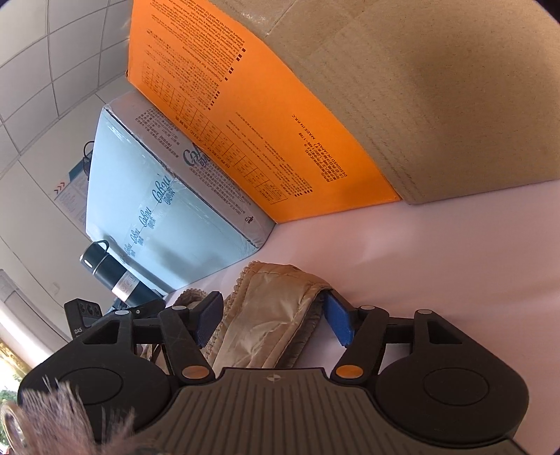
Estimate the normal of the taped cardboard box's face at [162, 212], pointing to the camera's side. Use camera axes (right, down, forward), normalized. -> x=-0.33, y=0.67, z=-0.67
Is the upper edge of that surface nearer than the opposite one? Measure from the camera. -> yep
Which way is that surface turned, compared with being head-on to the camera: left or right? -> left
